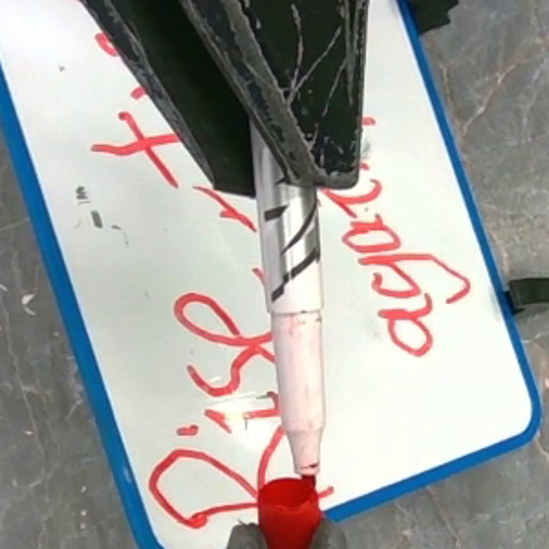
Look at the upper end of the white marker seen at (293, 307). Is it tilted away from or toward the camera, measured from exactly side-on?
toward
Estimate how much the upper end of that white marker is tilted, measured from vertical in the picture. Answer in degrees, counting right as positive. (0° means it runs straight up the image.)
-5
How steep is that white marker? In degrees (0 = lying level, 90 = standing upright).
16 degrees
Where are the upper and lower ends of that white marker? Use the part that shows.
(277, 128) and (309, 475)
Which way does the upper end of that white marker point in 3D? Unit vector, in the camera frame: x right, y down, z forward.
[-0.10, -0.99, -0.11]
